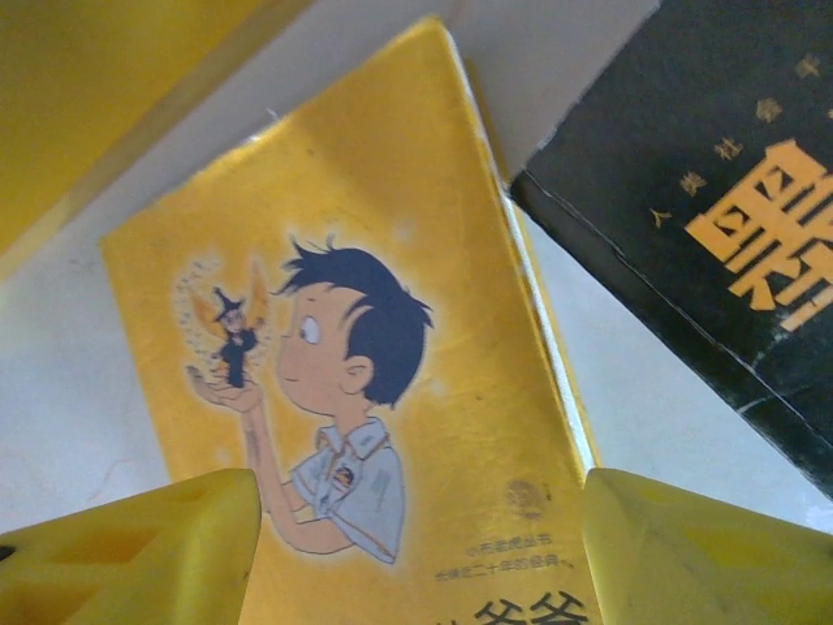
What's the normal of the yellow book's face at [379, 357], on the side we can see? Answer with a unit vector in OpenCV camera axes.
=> x=-0.48, y=0.17, z=-0.86
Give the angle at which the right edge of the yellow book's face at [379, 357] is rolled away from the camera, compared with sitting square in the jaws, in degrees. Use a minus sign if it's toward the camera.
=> -29
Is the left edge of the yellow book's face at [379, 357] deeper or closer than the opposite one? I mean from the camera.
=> deeper
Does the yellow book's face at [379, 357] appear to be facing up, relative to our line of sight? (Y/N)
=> N
